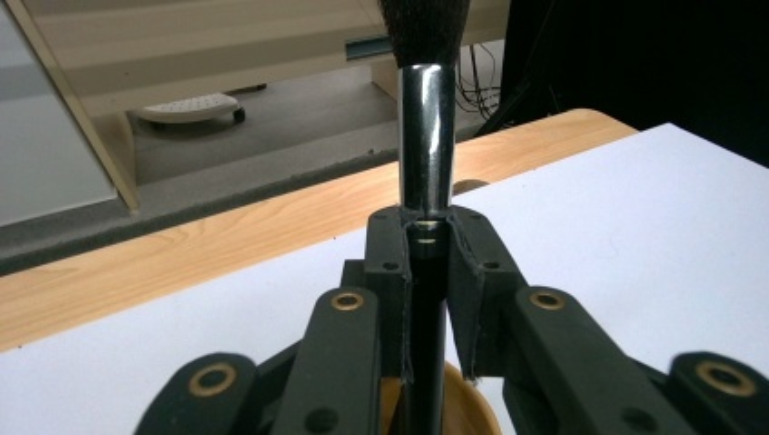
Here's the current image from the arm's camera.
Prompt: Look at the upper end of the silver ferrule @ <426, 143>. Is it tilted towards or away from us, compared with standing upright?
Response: away

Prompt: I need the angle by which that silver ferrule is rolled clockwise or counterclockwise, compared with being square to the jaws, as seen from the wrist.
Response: 1 degree CW

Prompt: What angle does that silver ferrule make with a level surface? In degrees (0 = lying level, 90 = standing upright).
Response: 64 degrees

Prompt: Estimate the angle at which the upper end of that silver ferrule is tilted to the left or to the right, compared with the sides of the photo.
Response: 2 degrees right

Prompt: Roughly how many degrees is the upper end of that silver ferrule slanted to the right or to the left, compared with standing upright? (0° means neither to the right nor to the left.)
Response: 2 degrees left

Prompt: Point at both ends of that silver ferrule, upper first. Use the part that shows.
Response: <429, 64> and <423, 216>

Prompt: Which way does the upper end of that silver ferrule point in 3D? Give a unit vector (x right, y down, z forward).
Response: (0.01, -0.96, -0.27)

